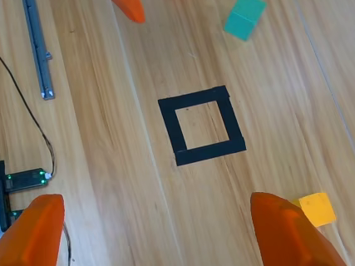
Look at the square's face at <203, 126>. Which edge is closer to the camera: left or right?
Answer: The left edge
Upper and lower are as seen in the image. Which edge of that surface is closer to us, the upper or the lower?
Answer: The lower edge
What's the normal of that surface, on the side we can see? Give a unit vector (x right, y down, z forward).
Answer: [0.13, -0.35, -0.93]
